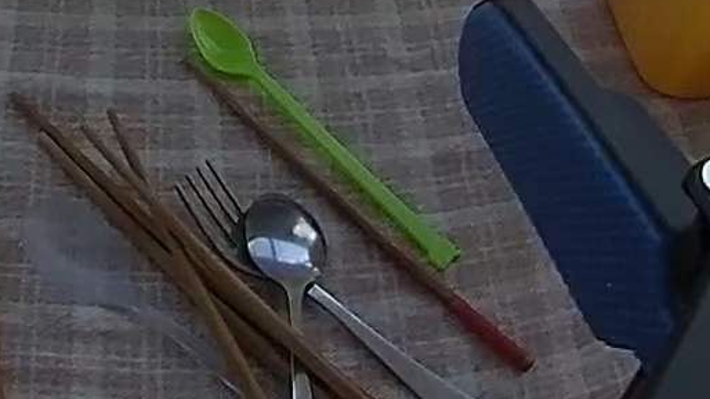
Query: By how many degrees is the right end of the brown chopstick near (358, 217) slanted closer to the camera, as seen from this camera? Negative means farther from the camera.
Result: 9
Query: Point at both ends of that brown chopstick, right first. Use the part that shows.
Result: (530, 367) and (189, 57)
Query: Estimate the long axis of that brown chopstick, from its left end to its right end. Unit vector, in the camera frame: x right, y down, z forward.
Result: x=0.72, y=0.68, z=-0.17
